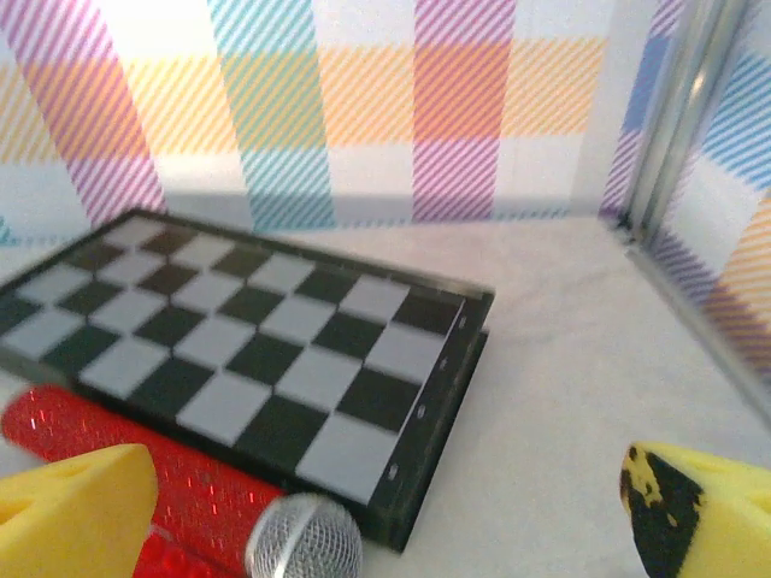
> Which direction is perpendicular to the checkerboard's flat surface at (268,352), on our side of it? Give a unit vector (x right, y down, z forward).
x=-0.02, y=-0.78, z=-0.62
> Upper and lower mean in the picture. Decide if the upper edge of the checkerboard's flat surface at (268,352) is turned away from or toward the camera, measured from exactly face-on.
Away
